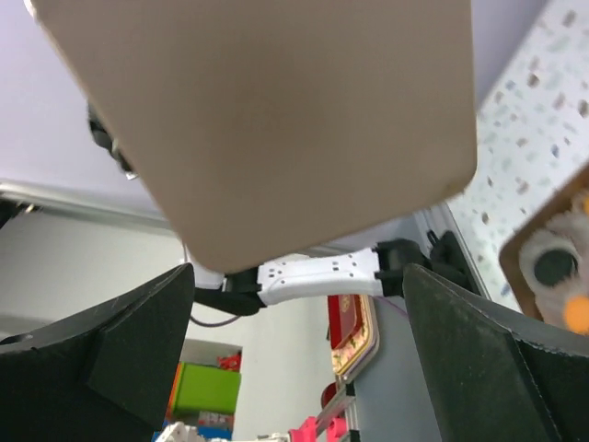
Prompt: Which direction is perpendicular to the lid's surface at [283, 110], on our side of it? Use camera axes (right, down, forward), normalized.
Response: x=0.12, y=0.54, z=-0.83

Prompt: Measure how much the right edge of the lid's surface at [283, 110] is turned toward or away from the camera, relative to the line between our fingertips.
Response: away by 8 deg

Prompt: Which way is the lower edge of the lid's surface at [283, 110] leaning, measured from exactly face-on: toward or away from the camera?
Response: away

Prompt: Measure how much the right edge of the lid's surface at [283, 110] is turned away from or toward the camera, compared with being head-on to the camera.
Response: away by 5 deg

